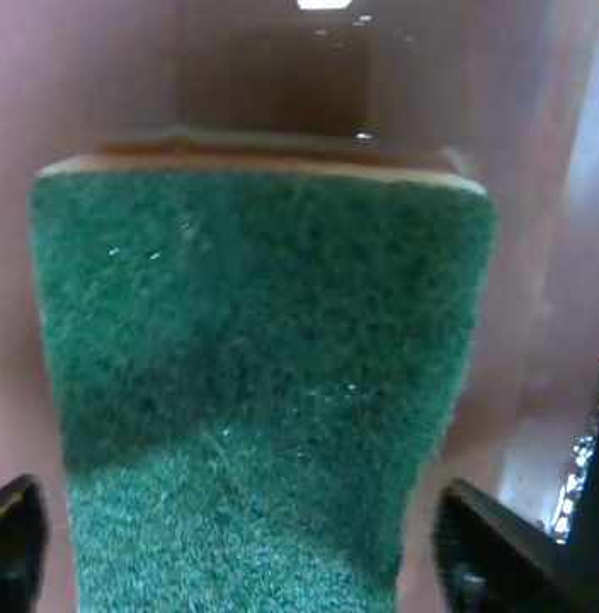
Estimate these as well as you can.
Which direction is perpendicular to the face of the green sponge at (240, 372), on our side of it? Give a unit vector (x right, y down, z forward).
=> x=0.02, y=0.36, z=-0.93
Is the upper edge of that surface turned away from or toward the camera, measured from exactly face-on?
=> Toward the camera
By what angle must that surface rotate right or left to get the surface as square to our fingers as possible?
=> Turn it 4° right
